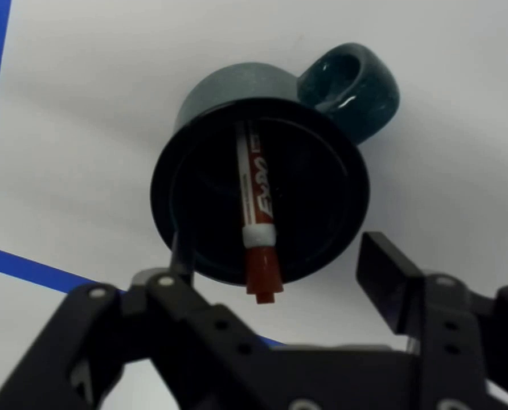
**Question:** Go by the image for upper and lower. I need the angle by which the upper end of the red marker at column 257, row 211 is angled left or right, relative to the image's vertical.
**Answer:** Left by 7 degrees.

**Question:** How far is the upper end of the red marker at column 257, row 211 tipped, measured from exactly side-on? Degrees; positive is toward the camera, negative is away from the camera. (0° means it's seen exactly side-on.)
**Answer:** -14

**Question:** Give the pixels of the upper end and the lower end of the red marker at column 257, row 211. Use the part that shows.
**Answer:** column 246, row 121 and column 268, row 303

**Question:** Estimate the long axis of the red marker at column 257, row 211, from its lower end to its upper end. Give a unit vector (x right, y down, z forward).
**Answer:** x=-0.11, y=-0.96, z=0.24

